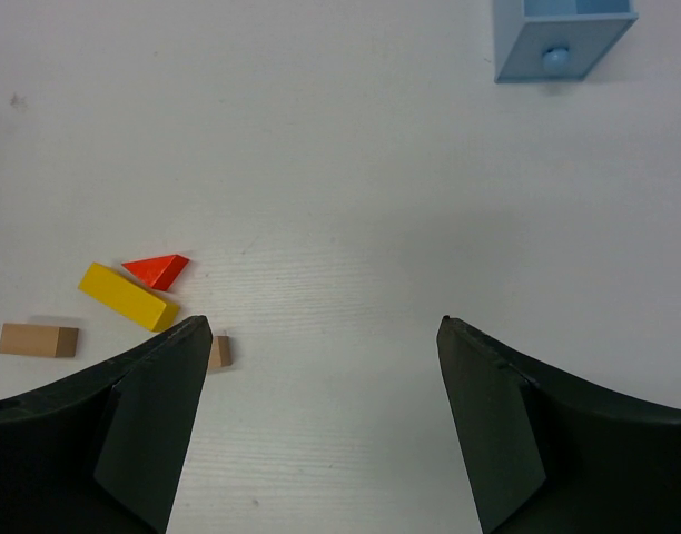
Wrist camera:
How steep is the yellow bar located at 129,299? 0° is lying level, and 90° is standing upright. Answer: 0°
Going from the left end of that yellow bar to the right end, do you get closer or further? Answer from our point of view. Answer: Closer
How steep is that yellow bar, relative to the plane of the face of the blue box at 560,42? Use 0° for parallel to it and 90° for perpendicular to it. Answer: 26°
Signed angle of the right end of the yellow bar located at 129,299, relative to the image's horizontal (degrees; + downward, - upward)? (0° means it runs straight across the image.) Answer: 30
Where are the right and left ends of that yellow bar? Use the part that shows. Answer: 171,324 and 84,273
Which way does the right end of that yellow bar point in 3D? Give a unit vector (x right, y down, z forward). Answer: [0.89, 0.45, -0.12]
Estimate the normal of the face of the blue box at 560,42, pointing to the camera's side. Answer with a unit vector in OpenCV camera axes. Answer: [-0.02, 0.98, -0.17]
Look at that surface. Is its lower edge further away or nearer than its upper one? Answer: Further away
